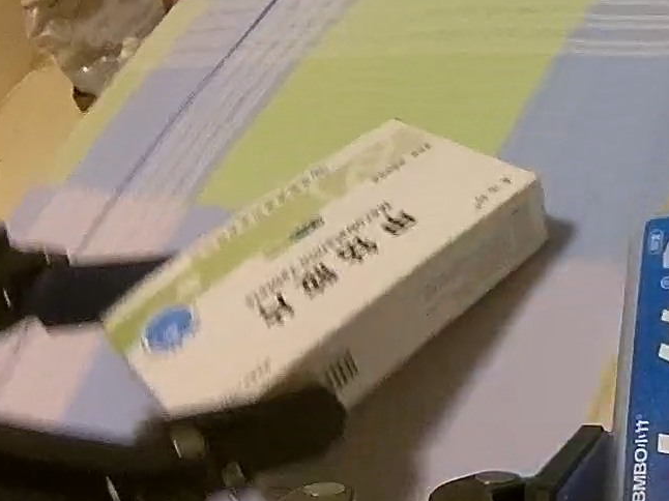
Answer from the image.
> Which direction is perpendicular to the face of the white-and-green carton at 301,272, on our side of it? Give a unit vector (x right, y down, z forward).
x=-0.26, y=-0.77, z=-0.59
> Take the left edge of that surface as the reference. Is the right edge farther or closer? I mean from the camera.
closer
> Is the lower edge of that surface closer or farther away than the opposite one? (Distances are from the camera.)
closer
